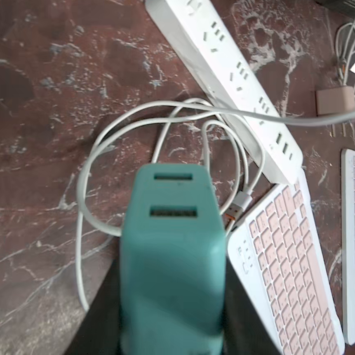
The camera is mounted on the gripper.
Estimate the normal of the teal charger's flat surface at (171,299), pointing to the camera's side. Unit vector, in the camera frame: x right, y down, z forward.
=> [0.04, 0.41, -0.91]
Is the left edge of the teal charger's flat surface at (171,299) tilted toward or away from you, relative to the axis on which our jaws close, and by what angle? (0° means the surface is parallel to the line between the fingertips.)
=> toward me by 1 deg
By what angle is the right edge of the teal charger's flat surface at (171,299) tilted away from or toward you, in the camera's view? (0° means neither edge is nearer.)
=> away from me by 1 deg
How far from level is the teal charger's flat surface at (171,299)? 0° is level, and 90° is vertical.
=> 40 deg
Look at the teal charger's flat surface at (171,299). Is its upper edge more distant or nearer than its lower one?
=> nearer
